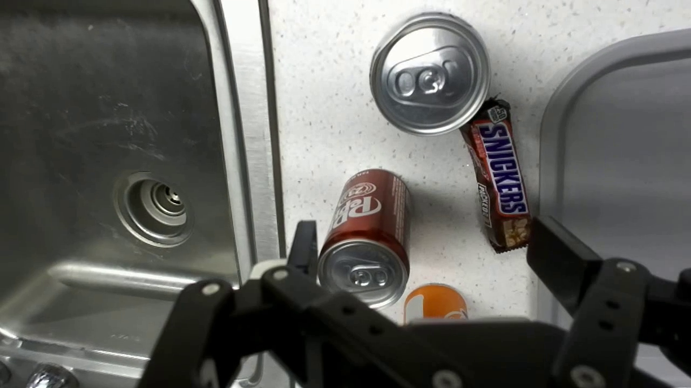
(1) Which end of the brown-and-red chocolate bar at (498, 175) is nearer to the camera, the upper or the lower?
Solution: Upper
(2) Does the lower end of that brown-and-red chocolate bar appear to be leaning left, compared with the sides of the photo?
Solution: No
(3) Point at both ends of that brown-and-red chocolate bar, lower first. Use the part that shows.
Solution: (512, 250) and (483, 100)
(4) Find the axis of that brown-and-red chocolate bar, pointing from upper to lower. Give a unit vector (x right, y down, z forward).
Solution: [0.33, 0.84, 0.43]
